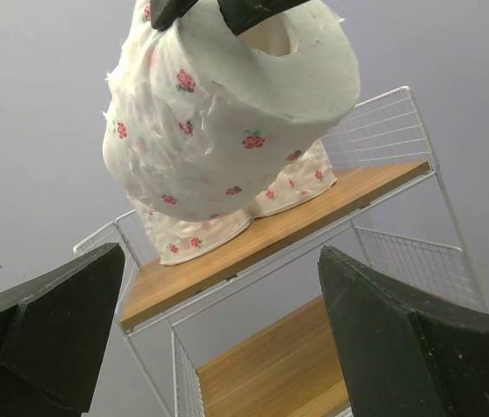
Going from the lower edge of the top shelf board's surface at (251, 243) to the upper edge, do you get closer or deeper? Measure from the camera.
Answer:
Deeper
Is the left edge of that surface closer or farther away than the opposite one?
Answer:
Farther away
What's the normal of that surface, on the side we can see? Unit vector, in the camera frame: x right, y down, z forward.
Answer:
[-0.42, -0.89, -0.16]
